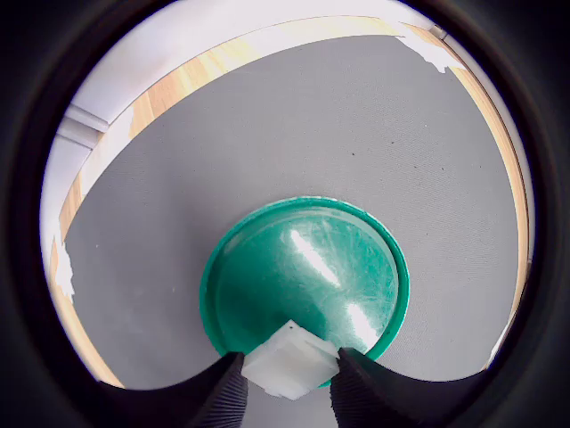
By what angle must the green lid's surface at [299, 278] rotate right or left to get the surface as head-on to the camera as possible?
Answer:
Turn it 4 degrees left
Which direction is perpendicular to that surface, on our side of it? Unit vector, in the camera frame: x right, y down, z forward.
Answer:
x=0.01, y=-0.05, z=-1.00
